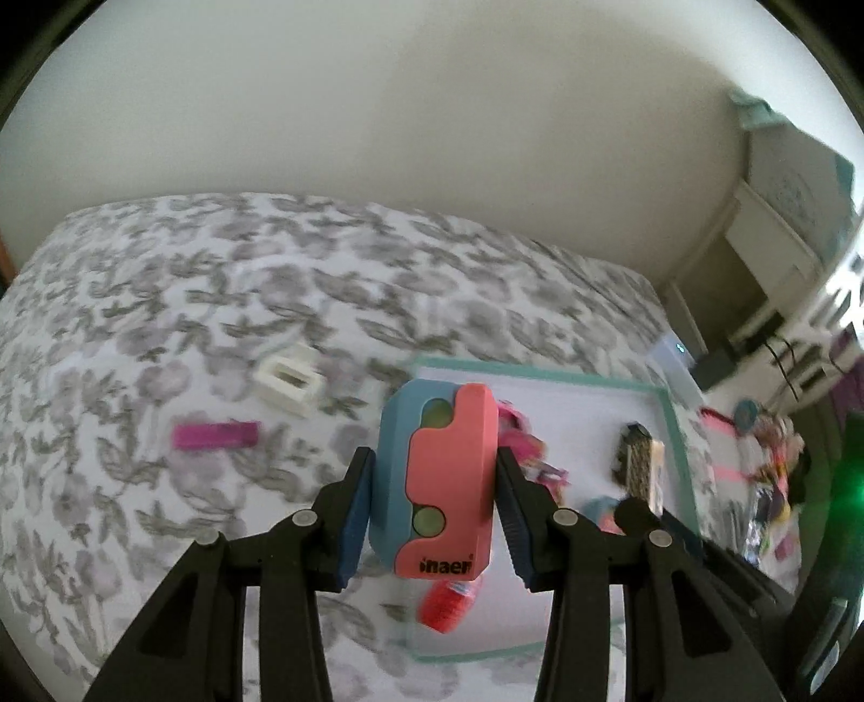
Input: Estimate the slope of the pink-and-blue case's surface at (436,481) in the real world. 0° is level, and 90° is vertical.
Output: 15°.
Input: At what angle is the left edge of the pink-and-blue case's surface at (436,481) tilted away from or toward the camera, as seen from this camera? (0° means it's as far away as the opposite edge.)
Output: 0°.
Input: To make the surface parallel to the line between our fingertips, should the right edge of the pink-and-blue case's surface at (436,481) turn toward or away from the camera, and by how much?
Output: Turn it away from the camera by 2°.
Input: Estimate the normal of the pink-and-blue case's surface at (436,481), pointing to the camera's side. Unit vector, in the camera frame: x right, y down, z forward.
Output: [-0.01, -0.44, -0.90]
